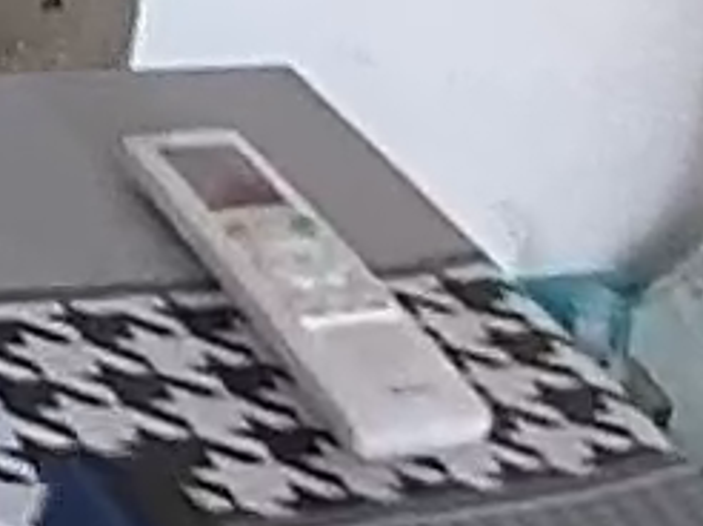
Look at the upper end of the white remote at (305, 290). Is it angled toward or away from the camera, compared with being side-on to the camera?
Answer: Away.
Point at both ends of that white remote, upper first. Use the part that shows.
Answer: (148, 118) and (456, 464)
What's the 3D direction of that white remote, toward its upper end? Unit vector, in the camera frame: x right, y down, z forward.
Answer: (-0.50, -0.49, 0.71)
